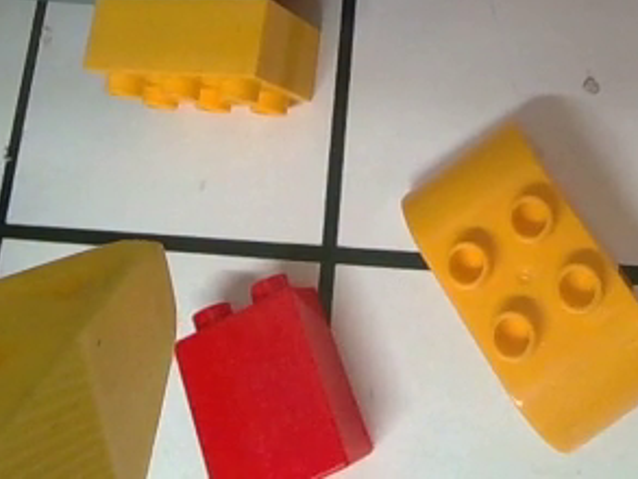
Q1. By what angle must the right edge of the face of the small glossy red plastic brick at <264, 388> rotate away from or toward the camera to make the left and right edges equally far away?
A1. turn it away from the camera by 26°

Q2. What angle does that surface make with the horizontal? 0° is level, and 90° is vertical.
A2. 1°

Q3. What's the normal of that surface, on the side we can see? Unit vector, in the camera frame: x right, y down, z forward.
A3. [-0.39, -0.03, -0.92]

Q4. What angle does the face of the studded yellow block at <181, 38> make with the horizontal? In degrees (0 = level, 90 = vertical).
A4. 4°

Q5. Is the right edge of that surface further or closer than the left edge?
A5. closer

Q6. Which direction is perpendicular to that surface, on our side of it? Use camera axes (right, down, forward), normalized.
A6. [-0.41, 0.04, -0.91]

